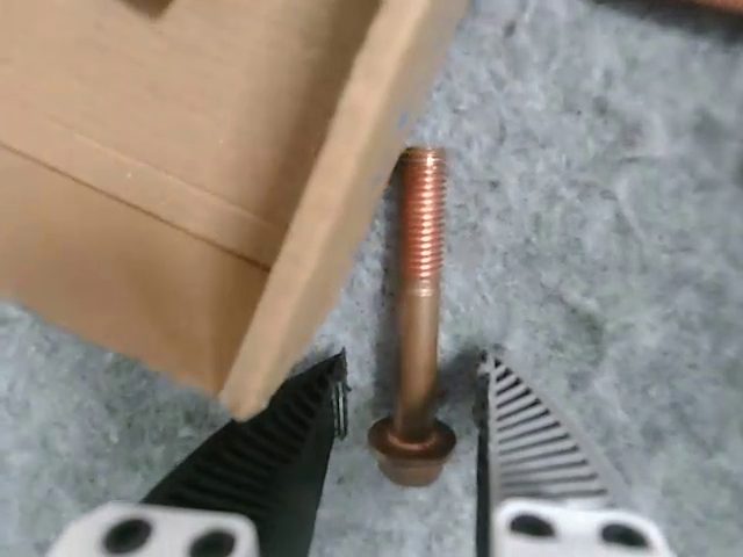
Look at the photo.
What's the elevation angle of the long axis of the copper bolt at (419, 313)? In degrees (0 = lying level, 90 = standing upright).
4 deg

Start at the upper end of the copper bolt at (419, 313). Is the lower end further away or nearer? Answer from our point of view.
further away

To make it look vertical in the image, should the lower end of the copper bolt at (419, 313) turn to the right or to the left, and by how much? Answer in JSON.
{"turn": "right", "degrees": 3}

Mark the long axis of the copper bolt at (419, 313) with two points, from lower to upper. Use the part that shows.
(410, 486) and (428, 148)

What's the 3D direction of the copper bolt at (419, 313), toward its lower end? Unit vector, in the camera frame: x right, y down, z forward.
x=-0.03, y=0.96, z=0.27

